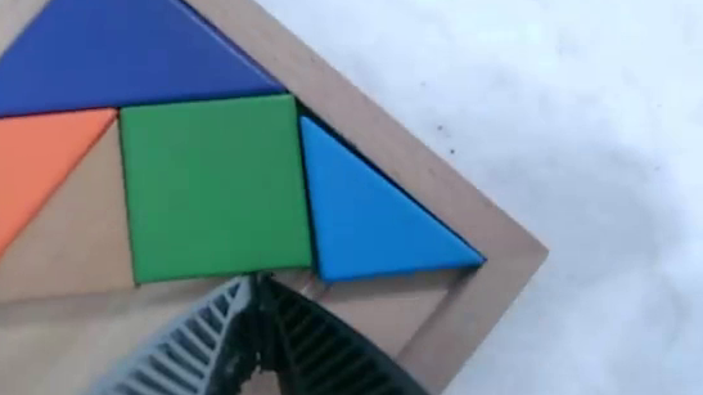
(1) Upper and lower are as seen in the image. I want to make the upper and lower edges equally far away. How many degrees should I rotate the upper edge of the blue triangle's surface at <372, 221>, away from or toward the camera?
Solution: 0 degrees
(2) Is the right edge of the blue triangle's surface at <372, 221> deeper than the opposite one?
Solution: Yes
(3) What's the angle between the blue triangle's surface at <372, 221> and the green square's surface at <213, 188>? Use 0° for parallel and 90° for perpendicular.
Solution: 2 degrees
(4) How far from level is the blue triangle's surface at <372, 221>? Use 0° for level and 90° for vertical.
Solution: 1 degree
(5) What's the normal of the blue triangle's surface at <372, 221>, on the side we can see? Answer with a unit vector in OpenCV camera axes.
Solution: x=0.18, y=-0.04, z=-0.98
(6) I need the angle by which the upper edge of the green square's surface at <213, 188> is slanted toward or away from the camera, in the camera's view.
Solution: Away by 3 degrees
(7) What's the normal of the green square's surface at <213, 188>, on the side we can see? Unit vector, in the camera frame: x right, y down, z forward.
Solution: x=0.15, y=-0.04, z=-0.99
